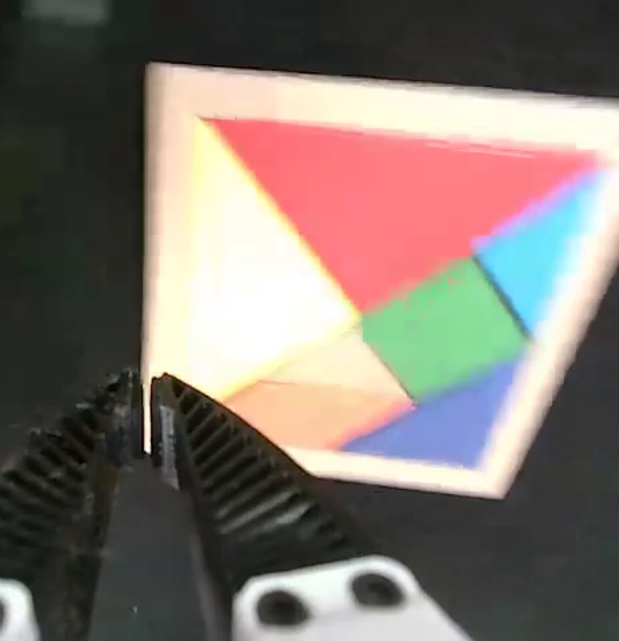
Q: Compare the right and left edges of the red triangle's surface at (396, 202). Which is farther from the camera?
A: Right
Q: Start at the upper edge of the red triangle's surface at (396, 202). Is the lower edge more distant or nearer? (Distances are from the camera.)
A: More distant
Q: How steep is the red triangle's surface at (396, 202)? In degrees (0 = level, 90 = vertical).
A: 2°
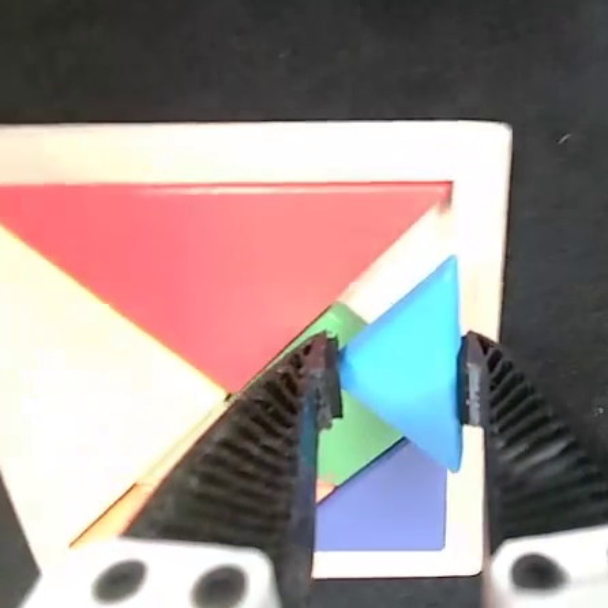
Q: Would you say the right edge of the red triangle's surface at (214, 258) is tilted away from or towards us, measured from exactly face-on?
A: Towards
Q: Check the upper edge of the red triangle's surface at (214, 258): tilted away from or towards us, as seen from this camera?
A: Towards
